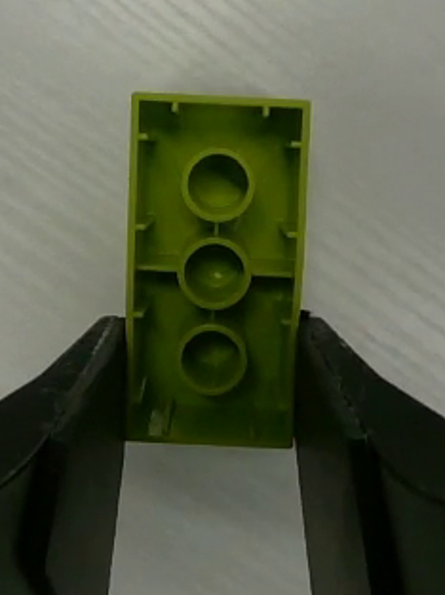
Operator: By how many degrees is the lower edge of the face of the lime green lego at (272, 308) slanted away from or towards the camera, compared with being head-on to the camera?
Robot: 7 degrees away from the camera
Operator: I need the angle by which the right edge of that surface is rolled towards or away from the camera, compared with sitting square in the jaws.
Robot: 0 degrees
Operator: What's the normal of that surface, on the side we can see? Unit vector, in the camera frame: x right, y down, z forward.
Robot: [0.00, 0.11, -0.99]
